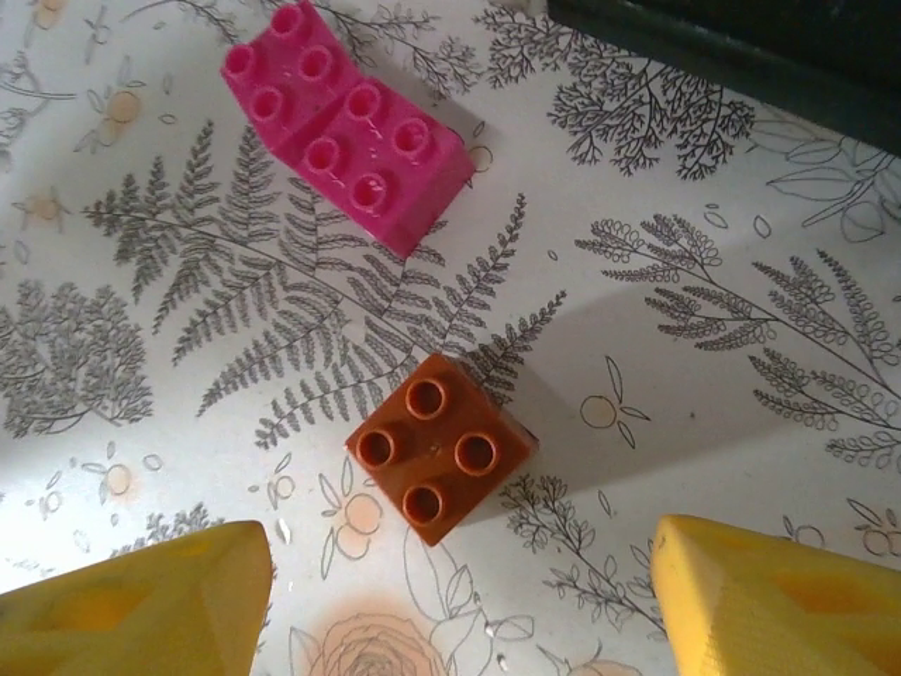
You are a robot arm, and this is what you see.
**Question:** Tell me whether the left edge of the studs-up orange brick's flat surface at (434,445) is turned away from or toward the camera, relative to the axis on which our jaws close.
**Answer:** away from the camera

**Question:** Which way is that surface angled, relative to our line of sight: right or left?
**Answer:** left

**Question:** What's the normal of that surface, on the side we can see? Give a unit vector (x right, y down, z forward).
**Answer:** x=-0.26, y=-0.11, z=-0.96

